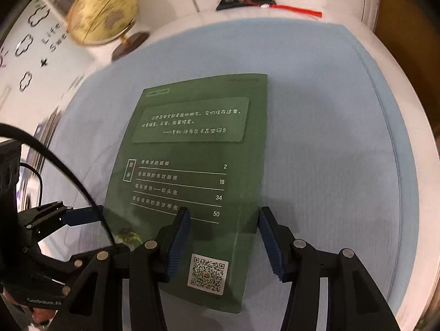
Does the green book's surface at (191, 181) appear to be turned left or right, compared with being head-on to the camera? Left.
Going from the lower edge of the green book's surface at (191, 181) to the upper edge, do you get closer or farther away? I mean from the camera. Farther away.
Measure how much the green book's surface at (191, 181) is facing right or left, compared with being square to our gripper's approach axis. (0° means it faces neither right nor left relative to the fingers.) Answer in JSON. {"direction": "left", "degrees": 17}
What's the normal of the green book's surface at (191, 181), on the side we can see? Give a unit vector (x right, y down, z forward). (-0.25, -0.34, -0.91)
